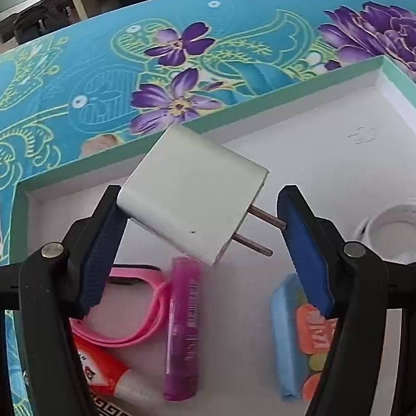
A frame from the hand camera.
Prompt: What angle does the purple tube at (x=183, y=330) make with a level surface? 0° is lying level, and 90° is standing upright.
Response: 1 degree

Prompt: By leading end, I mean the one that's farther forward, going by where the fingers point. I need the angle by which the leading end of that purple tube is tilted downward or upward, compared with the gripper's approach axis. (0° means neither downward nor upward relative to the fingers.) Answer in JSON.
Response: {"direction": "up", "degrees": 36}

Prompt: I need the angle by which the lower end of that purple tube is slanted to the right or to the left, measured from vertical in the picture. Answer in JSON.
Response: {"direction": "left", "degrees": 3}

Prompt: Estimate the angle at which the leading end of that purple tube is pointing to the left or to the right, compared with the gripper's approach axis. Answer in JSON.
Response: {"direction": "right", "degrees": 2}

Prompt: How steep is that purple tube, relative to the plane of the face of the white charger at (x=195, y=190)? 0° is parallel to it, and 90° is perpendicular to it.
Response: 5 degrees

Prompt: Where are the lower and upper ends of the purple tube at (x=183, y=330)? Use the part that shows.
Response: (x=180, y=401) and (x=187, y=257)

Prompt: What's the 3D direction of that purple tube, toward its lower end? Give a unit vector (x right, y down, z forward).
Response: x=-0.02, y=0.93, z=-0.37

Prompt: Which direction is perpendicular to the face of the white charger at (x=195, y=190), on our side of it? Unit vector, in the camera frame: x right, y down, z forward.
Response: x=0.00, y=-0.28, z=-0.96

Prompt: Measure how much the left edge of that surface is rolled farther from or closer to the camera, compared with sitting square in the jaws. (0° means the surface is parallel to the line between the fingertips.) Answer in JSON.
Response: {"direction": "farther", "degrees": 2}

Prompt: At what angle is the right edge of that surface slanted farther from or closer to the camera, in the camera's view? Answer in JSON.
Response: {"direction": "closer", "degrees": 2}

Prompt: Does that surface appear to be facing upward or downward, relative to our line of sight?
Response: Up

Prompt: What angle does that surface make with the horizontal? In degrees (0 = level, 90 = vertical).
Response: 8 degrees

